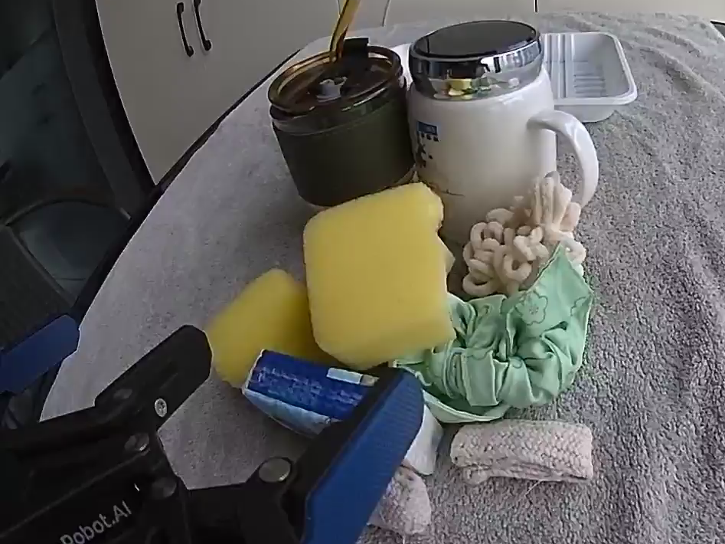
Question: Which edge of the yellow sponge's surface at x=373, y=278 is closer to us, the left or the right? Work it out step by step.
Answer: Normal (right, down, forward): (-0.35, -0.38, -0.85)
Result: Right.

